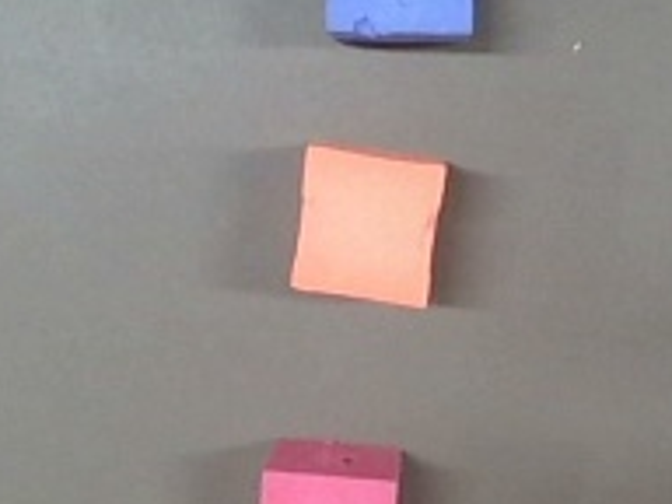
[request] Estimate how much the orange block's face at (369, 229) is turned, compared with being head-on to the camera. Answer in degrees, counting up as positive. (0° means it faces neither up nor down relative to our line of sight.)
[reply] -1
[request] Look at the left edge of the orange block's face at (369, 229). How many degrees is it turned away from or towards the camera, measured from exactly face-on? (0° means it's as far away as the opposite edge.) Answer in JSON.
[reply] {"direction": "away", "degrees": 3}
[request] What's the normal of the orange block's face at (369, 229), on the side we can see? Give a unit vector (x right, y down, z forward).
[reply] (-0.08, 0.04, -1.00)
